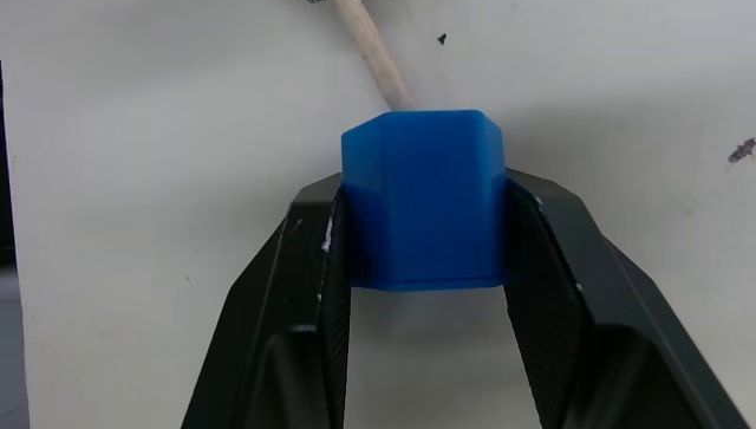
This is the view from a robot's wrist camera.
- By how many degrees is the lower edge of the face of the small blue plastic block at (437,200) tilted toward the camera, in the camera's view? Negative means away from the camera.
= 3
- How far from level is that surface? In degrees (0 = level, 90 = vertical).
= 3 degrees
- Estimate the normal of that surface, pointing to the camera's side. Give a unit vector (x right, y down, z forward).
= (-0.01, -0.02, -1.00)
